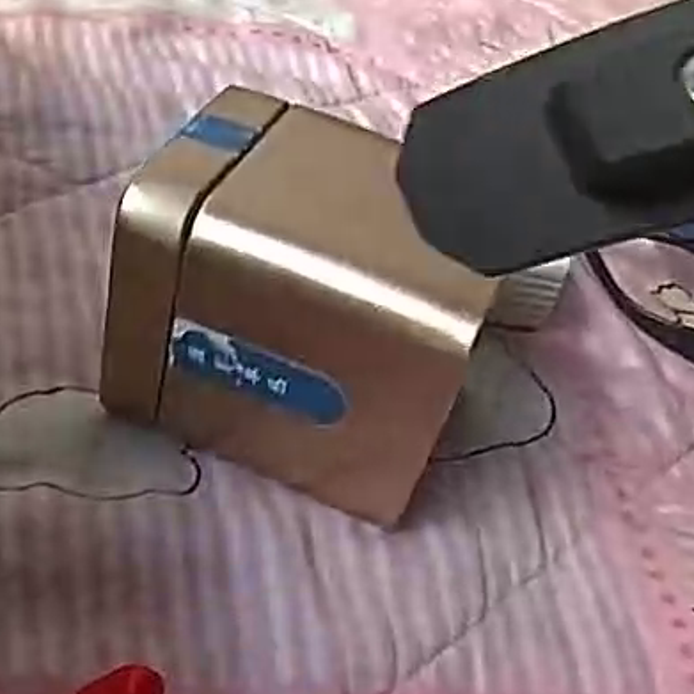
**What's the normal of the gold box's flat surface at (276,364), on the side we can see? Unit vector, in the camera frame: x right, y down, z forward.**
(-0.27, 0.54, -0.79)

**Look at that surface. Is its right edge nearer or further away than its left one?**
nearer

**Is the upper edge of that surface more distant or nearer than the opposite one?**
nearer

